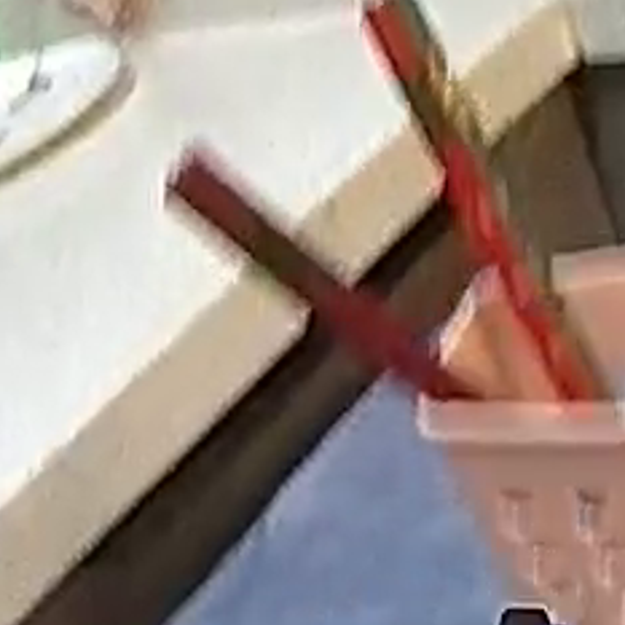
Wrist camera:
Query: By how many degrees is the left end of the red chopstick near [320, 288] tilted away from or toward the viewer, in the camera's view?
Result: toward the viewer by 23°
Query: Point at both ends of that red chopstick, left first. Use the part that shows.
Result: [176, 166] and [465, 409]
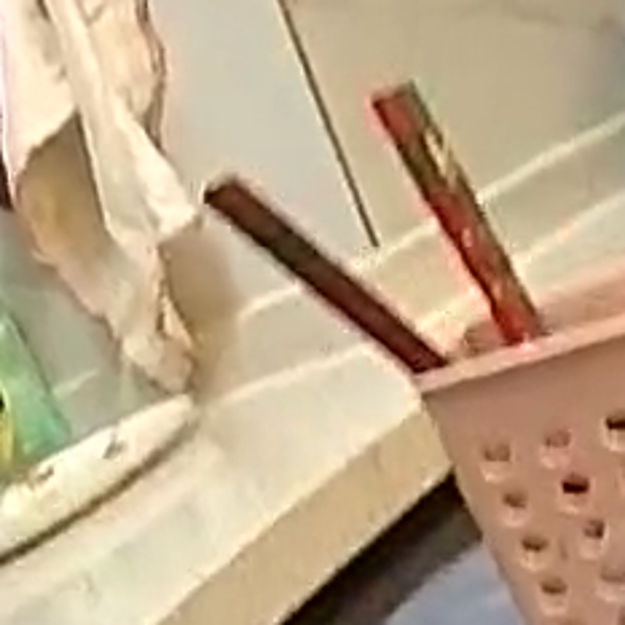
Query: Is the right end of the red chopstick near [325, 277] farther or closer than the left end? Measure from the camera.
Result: farther
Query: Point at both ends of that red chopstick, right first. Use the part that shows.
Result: [437, 373] and [213, 182]
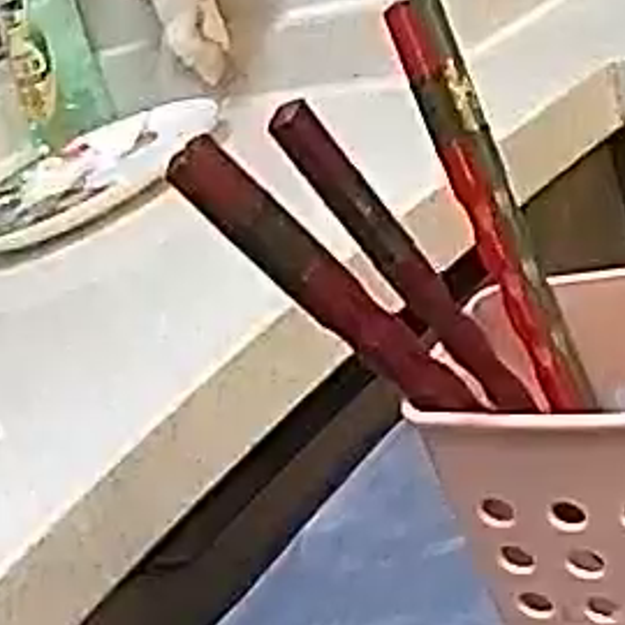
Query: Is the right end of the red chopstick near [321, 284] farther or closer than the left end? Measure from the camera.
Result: farther
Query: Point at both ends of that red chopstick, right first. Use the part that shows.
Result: [467, 417] and [180, 150]
